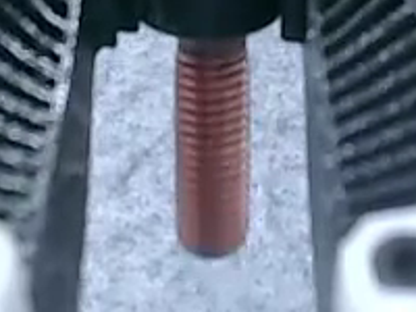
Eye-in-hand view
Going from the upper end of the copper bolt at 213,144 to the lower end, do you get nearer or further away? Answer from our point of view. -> Further away
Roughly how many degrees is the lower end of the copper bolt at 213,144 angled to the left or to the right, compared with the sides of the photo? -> Right by 1°
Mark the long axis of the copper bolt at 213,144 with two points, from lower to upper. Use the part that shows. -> 215,256 and 210,39
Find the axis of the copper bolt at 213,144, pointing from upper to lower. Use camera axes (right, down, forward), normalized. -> [0.03, 0.84, 0.53]
